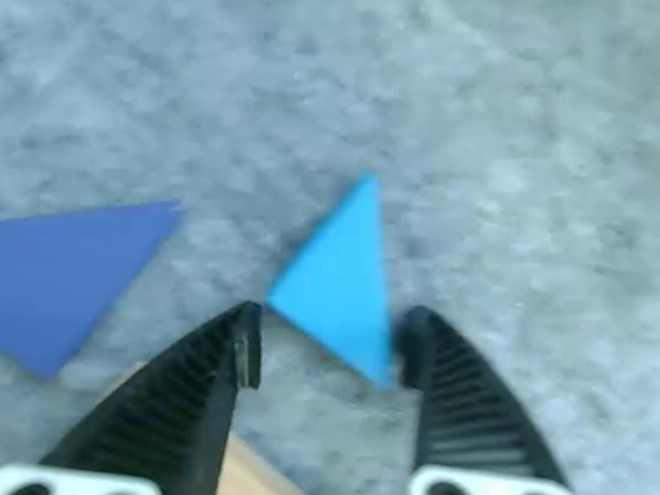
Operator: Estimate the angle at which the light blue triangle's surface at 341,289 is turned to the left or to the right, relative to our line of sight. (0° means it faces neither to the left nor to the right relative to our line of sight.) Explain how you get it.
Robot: Normal (right, down, forward): (0.12, 0.18, -0.98)
Result: 8° to the right.
